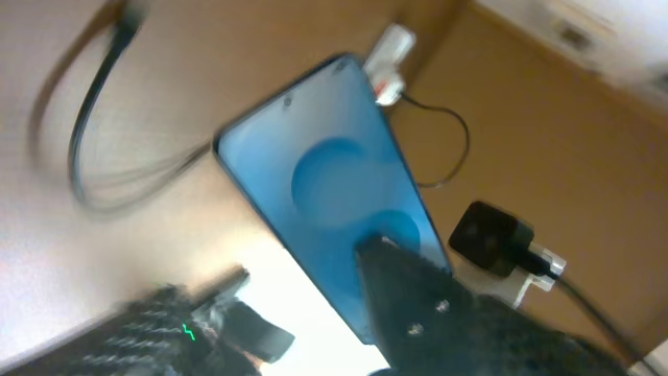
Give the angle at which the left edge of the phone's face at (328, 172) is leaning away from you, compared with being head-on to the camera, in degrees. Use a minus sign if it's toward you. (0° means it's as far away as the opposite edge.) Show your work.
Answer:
Normal (right, down, forward): x=0.41, y=0.30, z=-0.86
Result: -24
